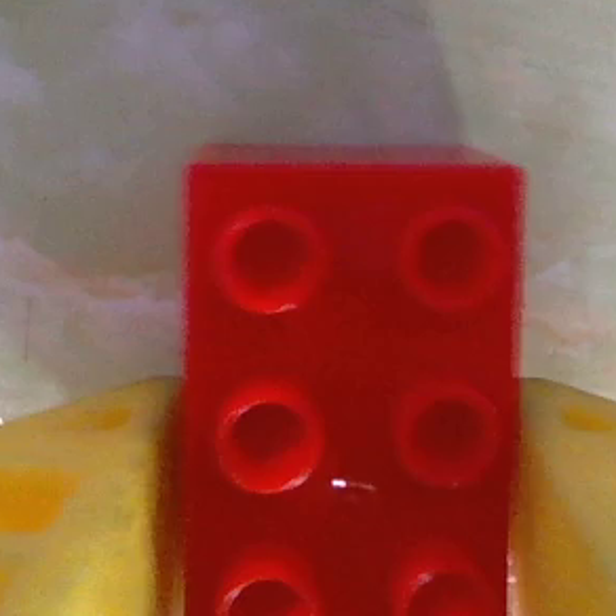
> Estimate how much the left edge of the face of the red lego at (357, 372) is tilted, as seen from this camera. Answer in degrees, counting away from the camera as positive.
-6
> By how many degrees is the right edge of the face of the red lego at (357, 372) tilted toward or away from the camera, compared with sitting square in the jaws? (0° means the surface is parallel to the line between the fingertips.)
Away from the camera by 5°.
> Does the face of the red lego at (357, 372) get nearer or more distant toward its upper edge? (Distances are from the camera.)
Nearer.
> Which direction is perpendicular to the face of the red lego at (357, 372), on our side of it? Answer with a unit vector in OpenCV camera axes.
(0.05, 0.30, -0.95)
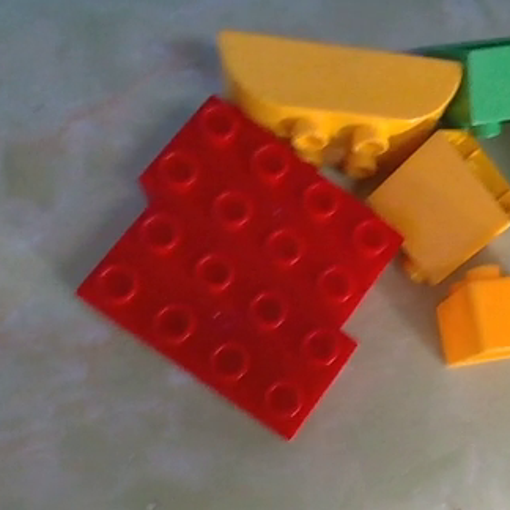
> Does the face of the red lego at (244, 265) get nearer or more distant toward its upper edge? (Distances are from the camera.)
More distant.
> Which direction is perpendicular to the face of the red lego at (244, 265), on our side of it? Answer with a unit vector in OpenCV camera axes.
(-0.01, -0.27, -0.96)
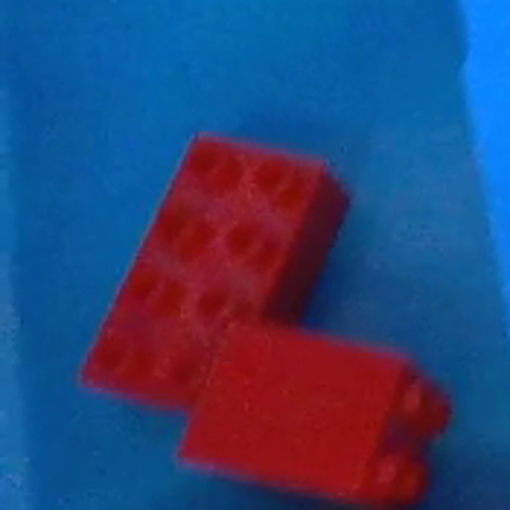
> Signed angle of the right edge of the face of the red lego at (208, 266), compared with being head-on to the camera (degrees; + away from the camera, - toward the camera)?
-26
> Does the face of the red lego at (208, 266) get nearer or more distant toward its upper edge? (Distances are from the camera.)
More distant.
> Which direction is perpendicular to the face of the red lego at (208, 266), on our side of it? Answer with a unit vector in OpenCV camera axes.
(-0.39, -0.35, -0.85)
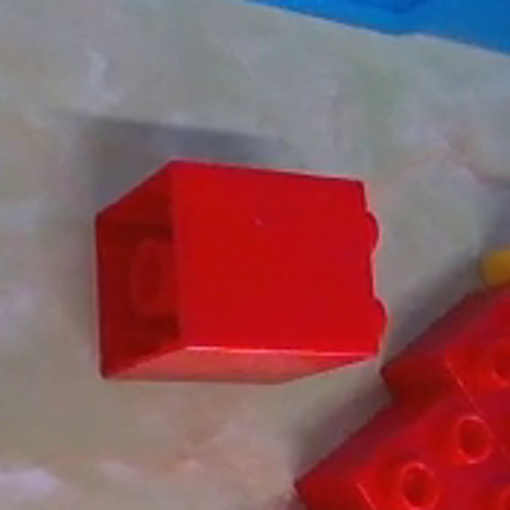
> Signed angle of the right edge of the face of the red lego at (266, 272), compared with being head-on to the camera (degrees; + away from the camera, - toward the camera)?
33
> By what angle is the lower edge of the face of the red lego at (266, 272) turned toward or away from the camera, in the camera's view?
Toward the camera by 15°.
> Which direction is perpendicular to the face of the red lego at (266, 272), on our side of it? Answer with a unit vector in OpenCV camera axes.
(0.52, -0.24, -0.82)
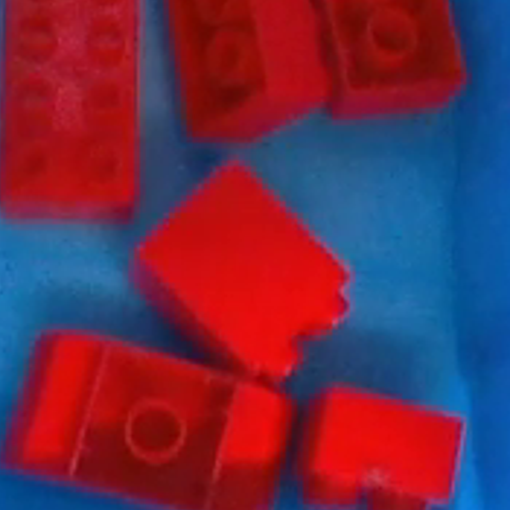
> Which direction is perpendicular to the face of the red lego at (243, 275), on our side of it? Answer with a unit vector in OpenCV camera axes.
(0.18, -0.22, -0.96)
